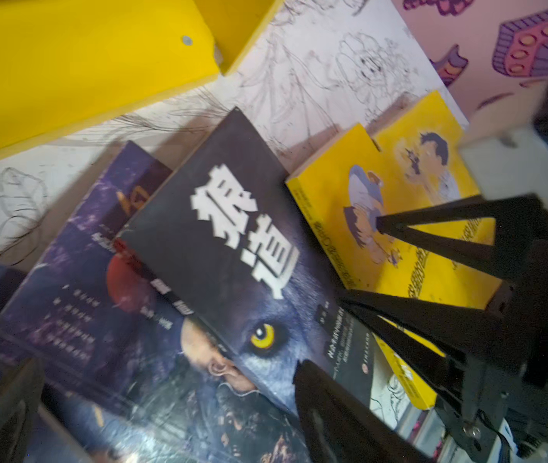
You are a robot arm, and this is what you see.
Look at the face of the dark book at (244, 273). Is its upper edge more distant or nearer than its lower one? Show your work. Normal (right, down, forward): (0.72, -0.27, -0.64)
Result: More distant.
